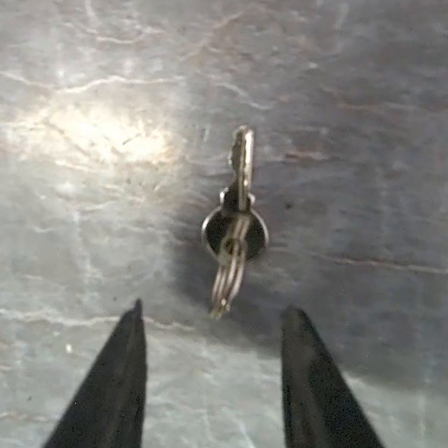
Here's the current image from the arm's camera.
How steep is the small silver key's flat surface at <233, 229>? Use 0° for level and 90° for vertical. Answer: 0 deg
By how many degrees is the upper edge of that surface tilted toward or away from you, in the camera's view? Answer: toward me by 32 deg
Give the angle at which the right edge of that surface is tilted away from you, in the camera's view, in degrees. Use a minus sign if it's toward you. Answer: -9
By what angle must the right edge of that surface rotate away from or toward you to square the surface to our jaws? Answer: turn it away from me by 10 deg
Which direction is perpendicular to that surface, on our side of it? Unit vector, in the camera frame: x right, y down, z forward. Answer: [-0.15, 0.51, -0.85]
